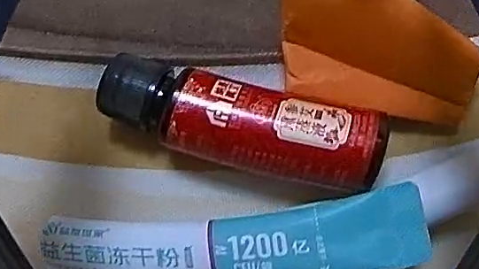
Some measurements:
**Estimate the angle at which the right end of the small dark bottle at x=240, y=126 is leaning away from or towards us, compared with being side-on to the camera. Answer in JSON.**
{"direction": "towards", "degrees": 7}

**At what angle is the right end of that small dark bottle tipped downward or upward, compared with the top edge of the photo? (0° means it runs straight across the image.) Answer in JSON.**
{"direction": "down", "degrees": 17}

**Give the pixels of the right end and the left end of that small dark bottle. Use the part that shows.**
x=383, y=159 and x=102, y=75

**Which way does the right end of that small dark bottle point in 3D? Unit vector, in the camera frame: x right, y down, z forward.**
x=0.94, y=0.32, z=-0.10

